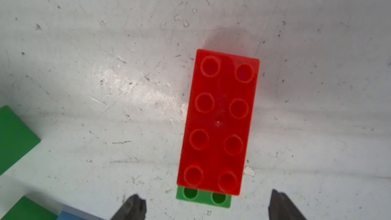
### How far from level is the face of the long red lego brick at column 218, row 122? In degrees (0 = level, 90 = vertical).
12°.

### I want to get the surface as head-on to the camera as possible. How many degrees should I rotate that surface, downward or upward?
Turn it upward by 19°.

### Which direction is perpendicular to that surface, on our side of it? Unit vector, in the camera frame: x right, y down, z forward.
x=-0.09, y=0.27, z=-0.96

